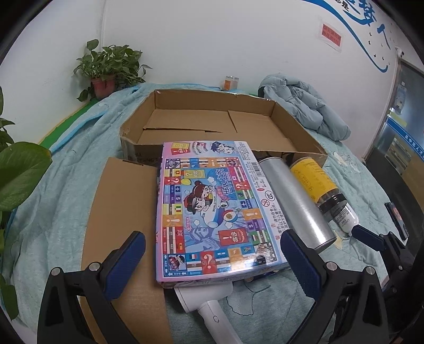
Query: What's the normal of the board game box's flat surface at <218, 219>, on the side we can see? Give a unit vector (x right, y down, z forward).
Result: [0.10, -0.74, -0.67]
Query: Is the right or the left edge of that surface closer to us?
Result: left
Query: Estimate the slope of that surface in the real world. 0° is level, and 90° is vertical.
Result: 2 degrees
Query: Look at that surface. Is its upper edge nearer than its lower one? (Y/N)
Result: N
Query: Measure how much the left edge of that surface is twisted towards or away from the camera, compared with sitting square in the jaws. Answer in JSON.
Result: {"direction": "towards", "degrees": 5}
